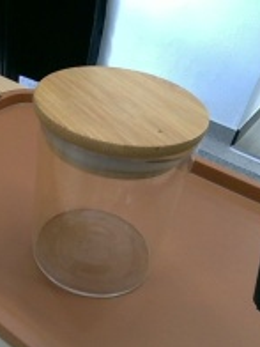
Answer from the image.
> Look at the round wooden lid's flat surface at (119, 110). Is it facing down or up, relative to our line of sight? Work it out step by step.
Normal (right, down, forward): (0.21, -0.80, -0.56)
Result: Up.
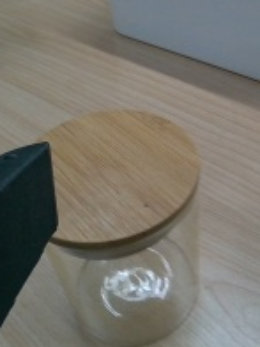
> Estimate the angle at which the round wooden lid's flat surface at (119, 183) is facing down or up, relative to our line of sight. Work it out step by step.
Normal (right, down, forward): (-0.13, -0.70, -0.71)
Result: Up by 43 degrees.
